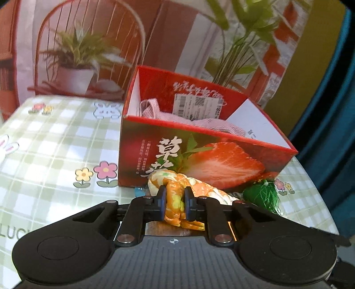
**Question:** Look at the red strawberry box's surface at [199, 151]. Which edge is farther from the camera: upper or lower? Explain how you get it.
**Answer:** Normal (right, down, forward): [0.13, 0.64, -0.76]
Result: the lower edge

